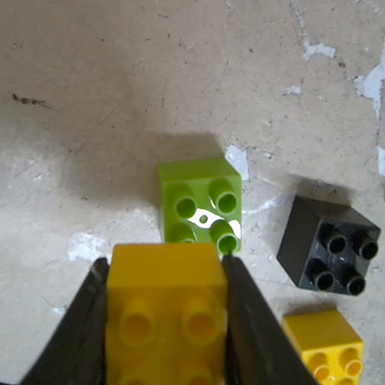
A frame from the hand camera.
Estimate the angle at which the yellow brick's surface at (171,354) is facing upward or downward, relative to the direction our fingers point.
up by 30 degrees
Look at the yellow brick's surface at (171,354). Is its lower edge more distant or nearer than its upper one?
more distant
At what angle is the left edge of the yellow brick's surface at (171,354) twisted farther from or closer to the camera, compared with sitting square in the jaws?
closer by 1 degree
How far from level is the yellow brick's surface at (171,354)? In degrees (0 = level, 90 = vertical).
16 degrees
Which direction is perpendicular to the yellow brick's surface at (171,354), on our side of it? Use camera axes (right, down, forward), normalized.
(0.08, 0.21, -0.97)
